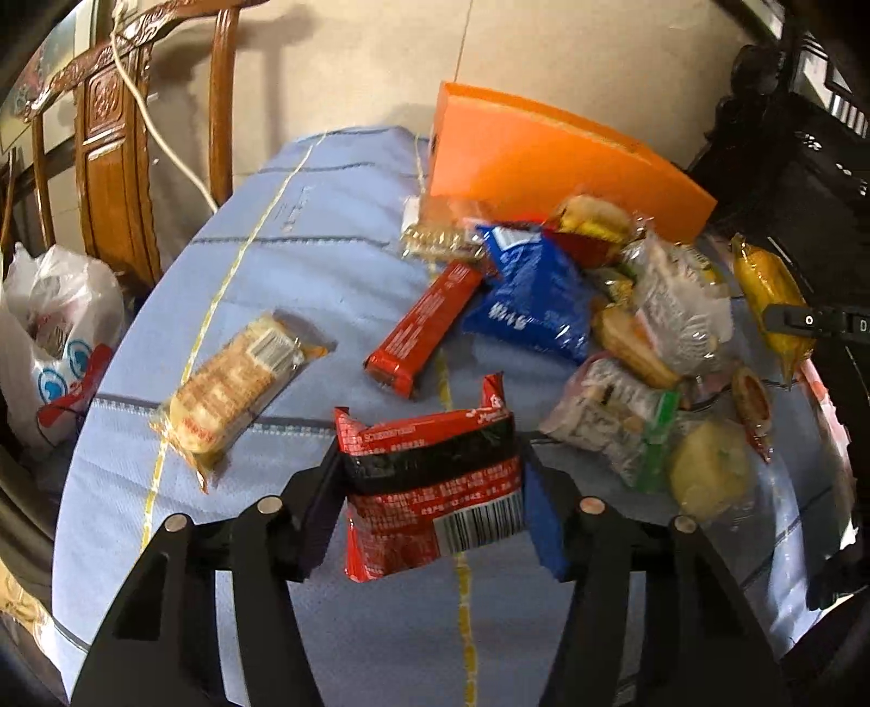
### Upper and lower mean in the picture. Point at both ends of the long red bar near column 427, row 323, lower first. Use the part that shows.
column 383, row 385 and column 473, row 261

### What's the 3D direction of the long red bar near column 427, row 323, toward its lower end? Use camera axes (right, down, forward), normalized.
x=-0.43, y=0.66, z=-0.61

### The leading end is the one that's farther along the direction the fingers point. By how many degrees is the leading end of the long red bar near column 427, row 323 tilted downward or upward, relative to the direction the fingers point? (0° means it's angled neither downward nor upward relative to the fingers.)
34 deg upward

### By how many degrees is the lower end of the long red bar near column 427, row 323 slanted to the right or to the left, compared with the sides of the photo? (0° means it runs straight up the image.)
36 deg to the left

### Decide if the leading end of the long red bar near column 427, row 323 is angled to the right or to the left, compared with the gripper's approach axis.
to the right

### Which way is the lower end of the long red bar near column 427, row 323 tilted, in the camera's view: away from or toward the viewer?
toward the viewer

